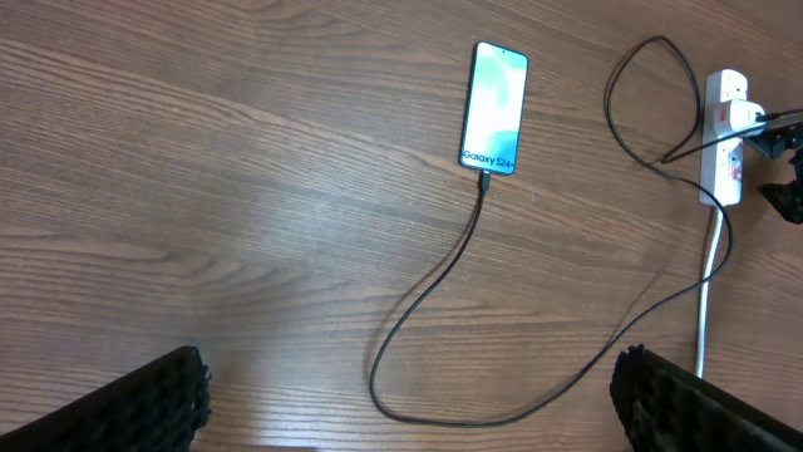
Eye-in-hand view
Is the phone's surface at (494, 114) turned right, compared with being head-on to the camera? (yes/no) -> Yes
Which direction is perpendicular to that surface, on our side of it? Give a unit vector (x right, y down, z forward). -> x=0.31, y=0.01, z=-0.95
